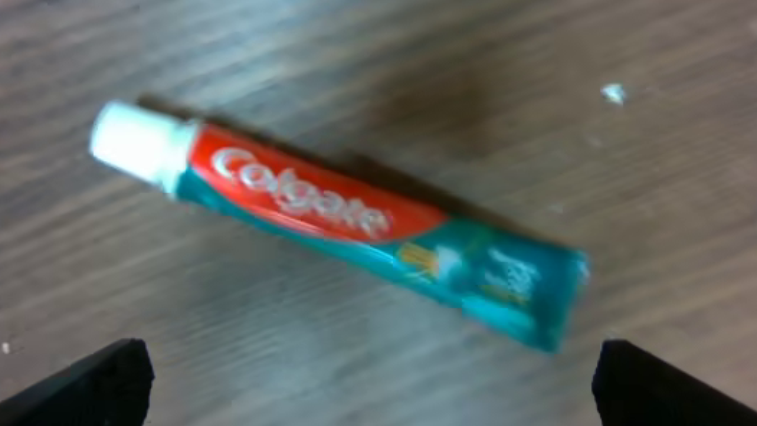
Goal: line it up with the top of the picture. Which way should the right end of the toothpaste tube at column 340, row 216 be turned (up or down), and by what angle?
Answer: Turn it up by 21°.
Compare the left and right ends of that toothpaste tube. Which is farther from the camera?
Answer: The right end.
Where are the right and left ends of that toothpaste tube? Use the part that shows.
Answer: column 575, row 308 and column 97, row 121
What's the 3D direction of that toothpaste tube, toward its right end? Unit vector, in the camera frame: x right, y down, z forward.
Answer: x=0.90, y=0.36, z=0.25
